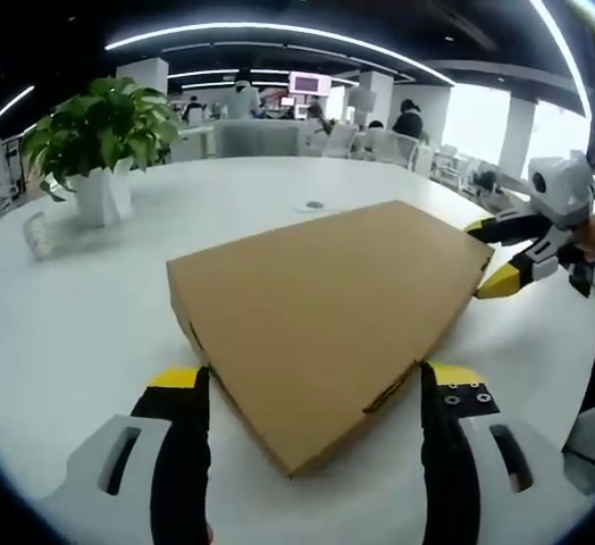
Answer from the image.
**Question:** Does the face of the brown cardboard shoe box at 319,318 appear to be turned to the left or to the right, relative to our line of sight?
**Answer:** to the right

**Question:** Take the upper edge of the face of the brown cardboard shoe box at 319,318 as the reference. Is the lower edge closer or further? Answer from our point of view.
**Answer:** closer

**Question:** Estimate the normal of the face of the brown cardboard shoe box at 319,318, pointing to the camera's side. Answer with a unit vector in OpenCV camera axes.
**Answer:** [0.08, -0.78, -0.62]

